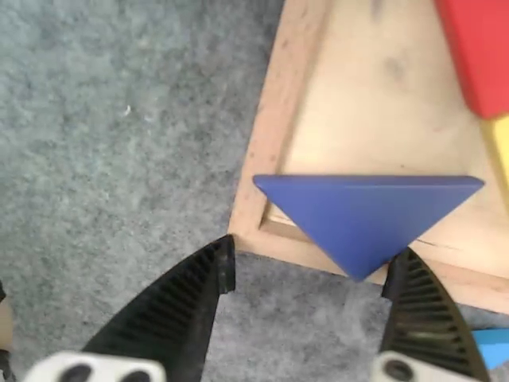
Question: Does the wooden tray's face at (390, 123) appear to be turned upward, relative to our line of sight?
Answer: no

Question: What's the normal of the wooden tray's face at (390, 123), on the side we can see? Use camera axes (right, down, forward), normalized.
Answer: [-0.07, 0.47, -0.88]

